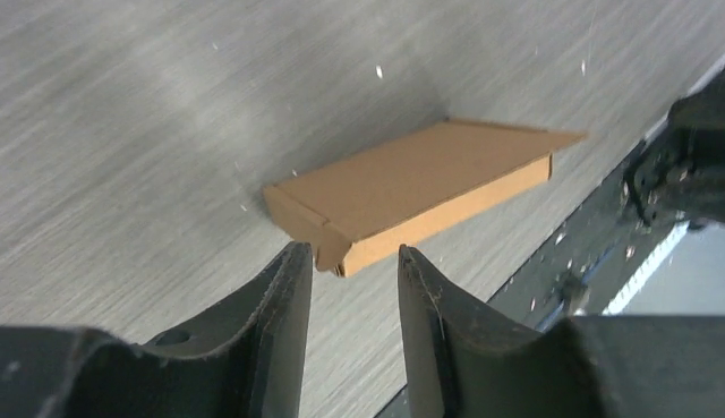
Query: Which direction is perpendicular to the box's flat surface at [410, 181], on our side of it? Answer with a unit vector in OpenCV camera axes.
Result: (-0.20, -0.90, -0.39)
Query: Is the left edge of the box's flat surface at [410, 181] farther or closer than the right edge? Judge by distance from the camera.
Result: farther
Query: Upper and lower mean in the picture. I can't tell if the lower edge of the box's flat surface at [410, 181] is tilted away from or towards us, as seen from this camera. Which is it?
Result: towards
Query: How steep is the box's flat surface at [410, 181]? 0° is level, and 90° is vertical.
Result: 84 deg
